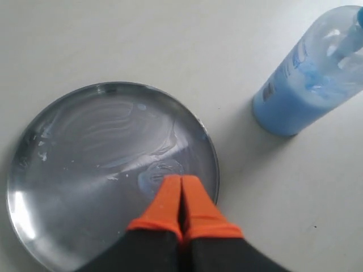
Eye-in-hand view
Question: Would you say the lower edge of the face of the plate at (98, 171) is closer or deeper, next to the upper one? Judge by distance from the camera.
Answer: closer

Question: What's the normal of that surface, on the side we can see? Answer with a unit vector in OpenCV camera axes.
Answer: (0.16, -0.32, -0.93)

